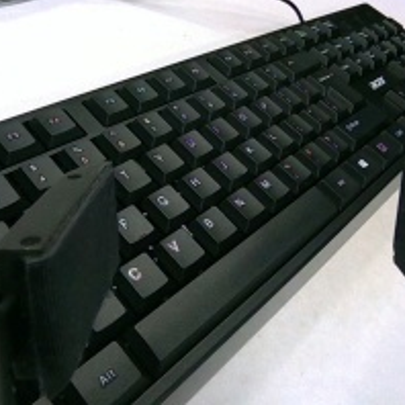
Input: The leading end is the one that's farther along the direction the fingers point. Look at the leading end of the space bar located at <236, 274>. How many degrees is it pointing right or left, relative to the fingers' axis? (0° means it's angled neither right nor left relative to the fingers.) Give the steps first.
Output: Ends: right <328, 197>; left <138, 357>
Axis, left to right (right, down, forward): [0.70, -0.44, 0.57]
Fingers: [0.04, -0.39, 0.92]
Result: 43° right
